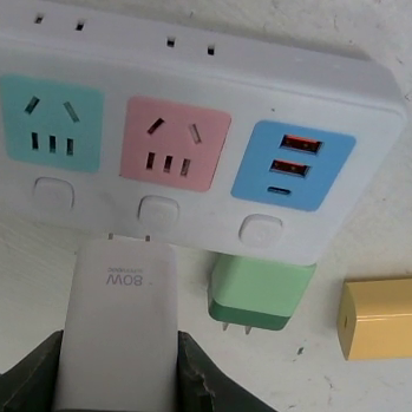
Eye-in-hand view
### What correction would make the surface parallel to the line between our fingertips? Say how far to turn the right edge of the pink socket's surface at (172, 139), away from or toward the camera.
turn it 5 degrees away from the camera

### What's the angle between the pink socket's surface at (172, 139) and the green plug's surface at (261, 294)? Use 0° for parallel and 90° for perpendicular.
4 degrees

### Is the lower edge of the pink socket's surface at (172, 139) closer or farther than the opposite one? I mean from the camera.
farther

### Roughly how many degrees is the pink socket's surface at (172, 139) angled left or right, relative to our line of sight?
3 degrees left

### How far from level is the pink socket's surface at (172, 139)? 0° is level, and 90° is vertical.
2 degrees

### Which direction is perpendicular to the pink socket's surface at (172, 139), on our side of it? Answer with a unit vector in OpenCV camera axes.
x=0.01, y=0.59, z=-0.81

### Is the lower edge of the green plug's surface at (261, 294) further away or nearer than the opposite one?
further away

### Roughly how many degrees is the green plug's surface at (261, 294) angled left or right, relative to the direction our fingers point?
6 degrees left

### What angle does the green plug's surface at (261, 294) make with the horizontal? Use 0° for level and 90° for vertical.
3 degrees

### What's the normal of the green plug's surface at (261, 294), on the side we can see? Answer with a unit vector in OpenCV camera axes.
x=0.00, y=0.53, z=-0.85

